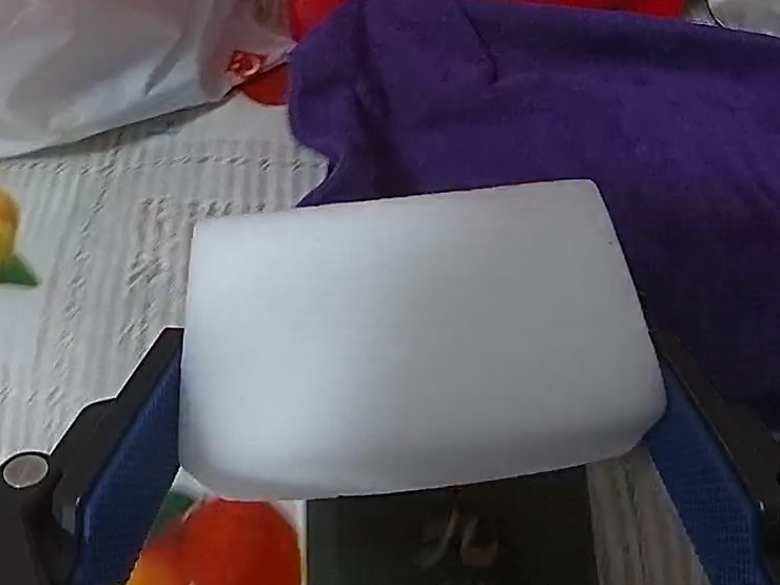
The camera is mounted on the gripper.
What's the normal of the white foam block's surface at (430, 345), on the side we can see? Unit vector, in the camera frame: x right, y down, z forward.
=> (-0.04, -0.44, -0.90)
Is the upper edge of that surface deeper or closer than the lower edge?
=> Deeper.
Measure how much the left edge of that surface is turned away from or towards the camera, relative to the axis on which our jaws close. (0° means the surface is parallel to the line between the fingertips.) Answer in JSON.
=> {"direction": "away", "degrees": 1}
